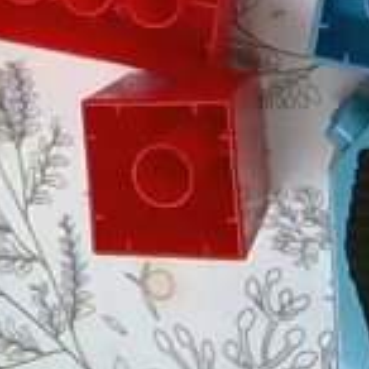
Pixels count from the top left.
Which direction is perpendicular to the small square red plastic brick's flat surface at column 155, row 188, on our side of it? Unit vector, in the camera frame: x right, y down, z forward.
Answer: [-0.14, 0.17, -0.98]
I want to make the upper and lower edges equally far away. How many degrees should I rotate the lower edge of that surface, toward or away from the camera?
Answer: turn it toward the camera by 10°
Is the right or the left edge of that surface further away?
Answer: the left edge
